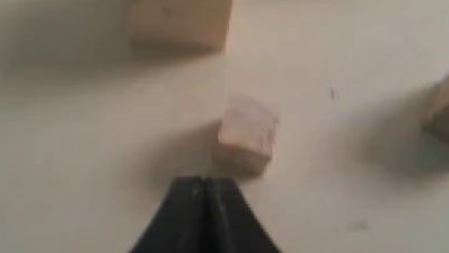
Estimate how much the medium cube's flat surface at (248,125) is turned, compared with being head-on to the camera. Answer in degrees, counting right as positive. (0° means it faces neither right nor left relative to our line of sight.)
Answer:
7
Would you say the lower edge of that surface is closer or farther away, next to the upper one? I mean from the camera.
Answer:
closer
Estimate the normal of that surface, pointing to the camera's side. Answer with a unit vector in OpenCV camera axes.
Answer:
(0.07, -0.44, -0.90)
